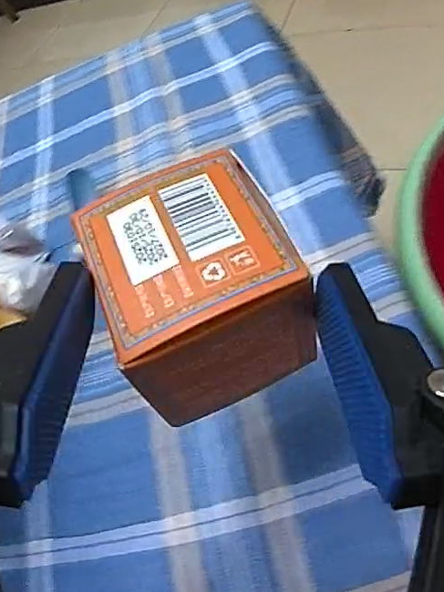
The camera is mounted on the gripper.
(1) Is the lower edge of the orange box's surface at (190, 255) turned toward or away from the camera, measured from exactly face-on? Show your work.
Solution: Normal (right, down, forward): x=-0.17, y=-0.45, z=-0.88
Result: Toward
